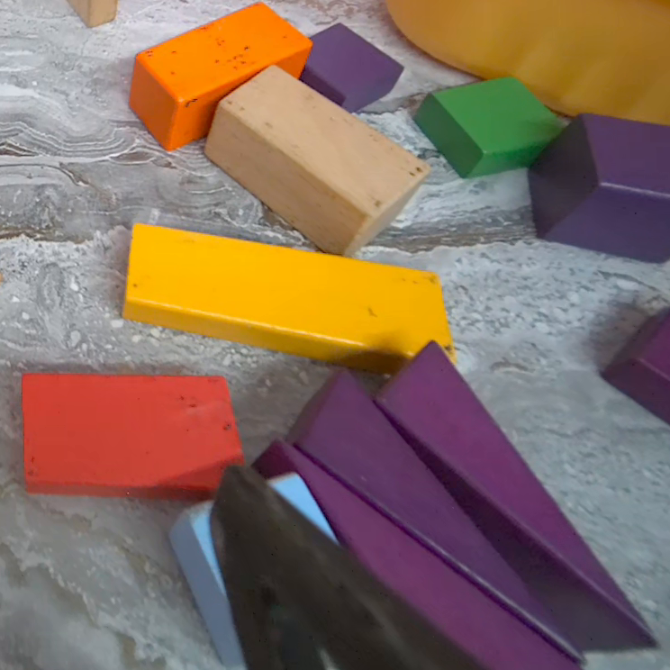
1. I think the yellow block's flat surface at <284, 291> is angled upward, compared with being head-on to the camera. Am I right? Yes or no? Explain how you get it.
Normal (right, down, forward): x=0.33, y=-0.41, z=-0.85
Result: yes
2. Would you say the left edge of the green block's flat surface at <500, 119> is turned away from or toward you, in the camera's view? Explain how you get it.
Normal (right, down, forward): x=0.33, y=-0.39, z=-0.86
Result: toward me
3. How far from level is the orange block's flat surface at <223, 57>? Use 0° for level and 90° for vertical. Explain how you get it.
Normal (right, down, forward): x=0.34, y=-0.42, z=-0.84
Up: x=0.33, y=-0.42, z=-0.84
Result: 0 degrees
